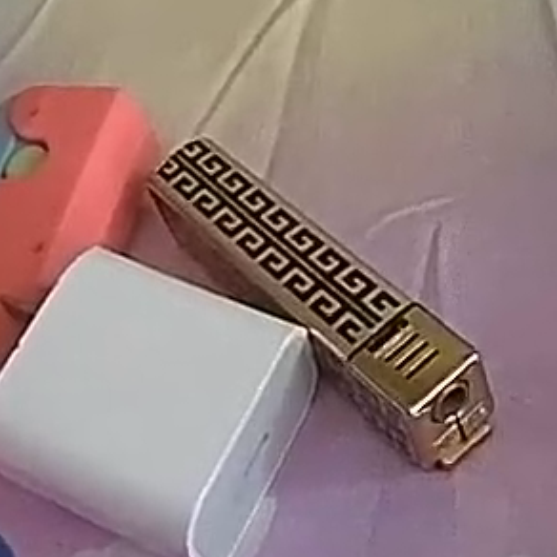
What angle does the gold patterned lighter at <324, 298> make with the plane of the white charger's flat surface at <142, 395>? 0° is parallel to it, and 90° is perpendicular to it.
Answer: 12°
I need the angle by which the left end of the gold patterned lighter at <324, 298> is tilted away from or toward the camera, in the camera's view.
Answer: away from the camera by 39°
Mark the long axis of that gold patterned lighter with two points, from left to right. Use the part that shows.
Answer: <166, 156> and <485, 437>
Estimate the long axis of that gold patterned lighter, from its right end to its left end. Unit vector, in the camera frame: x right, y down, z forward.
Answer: (-0.57, -0.52, 0.64)
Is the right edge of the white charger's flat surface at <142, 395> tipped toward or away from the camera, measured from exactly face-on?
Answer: toward the camera
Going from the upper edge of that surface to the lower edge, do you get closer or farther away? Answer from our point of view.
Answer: closer
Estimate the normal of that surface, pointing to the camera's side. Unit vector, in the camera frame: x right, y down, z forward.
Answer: (-0.15, -0.50, -0.85)
